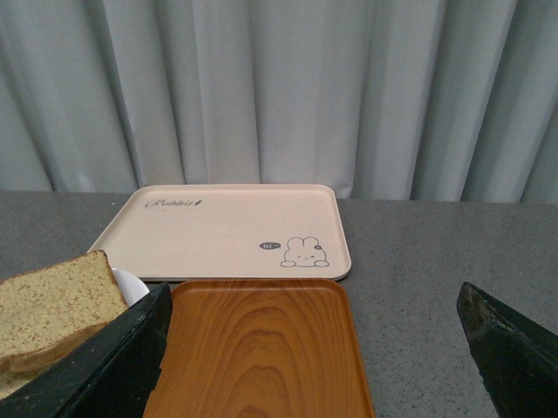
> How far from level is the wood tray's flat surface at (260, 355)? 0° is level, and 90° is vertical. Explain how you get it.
Normal (right, down, forward): x=-0.02, y=-0.86, z=-0.51
Up: x=-0.01, y=-0.86, z=-0.51
Result: 1 degree
